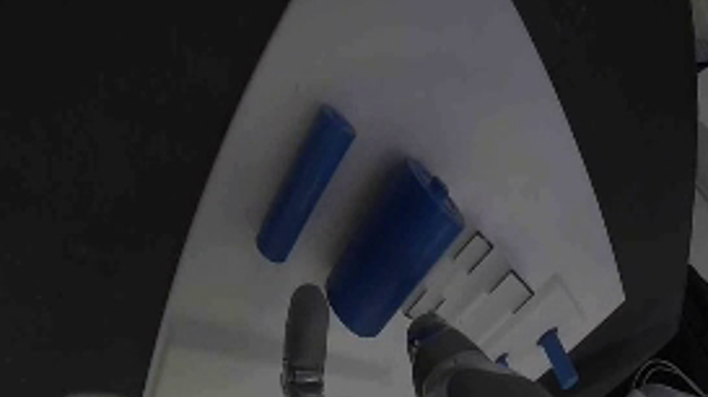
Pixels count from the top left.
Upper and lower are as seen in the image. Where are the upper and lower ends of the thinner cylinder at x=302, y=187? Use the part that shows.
x=340, y=115 and x=266, y=259

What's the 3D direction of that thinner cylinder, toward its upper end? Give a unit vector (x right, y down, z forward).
(0.56, -0.76, -0.32)

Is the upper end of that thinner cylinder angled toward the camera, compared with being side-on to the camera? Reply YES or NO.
YES

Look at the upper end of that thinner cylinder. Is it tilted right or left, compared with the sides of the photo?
right

